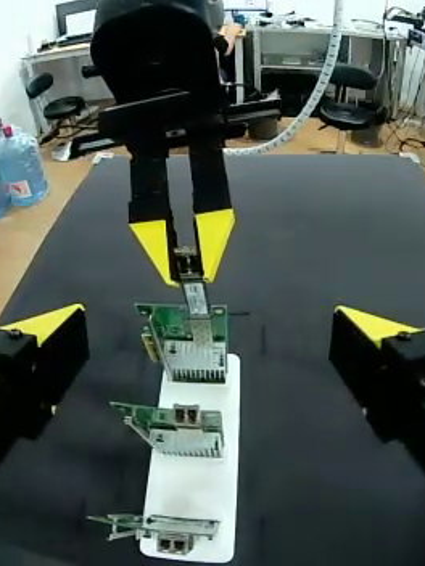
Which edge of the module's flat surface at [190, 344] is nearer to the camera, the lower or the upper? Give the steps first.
Normal (right, down, forward): [-0.06, 0.74, -0.67]
Result: upper
